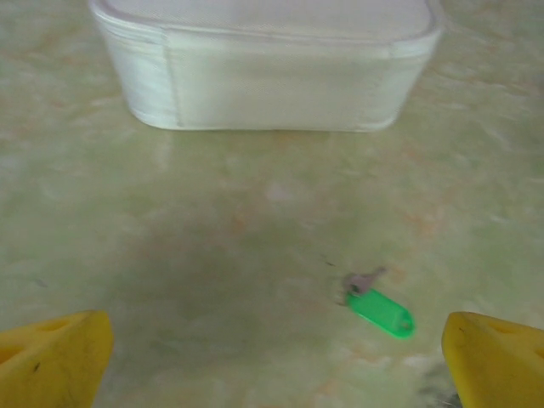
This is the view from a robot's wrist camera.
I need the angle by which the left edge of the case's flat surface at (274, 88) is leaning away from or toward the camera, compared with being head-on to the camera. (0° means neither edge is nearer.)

Toward by 5°.

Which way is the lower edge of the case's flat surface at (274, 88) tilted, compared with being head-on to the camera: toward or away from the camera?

Away.

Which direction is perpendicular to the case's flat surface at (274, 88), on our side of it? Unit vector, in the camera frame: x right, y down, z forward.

x=0.07, y=0.87, z=-0.49

